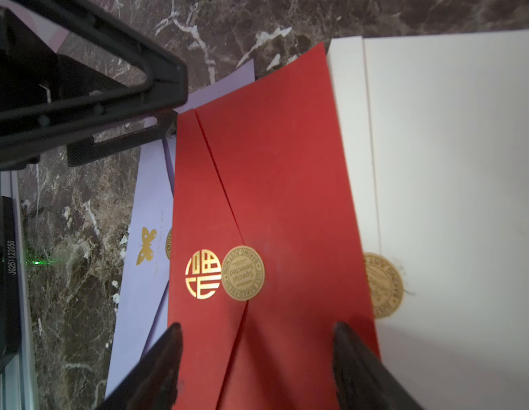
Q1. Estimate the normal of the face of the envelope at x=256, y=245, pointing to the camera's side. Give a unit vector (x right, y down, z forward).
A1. (-0.39, -0.22, -0.89)

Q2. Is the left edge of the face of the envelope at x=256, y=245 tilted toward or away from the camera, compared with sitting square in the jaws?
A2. Away from the camera

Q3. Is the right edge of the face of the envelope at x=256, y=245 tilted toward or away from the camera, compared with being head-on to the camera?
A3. Toward the camera

